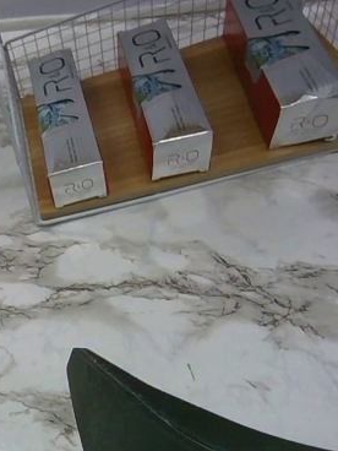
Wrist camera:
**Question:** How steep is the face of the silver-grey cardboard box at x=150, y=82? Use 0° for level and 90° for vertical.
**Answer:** 1 degree

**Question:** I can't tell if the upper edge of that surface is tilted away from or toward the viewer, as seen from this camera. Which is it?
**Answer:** away

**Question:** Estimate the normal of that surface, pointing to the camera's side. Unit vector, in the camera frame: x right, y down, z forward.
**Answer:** [-0.01, -0.66, -0.75]

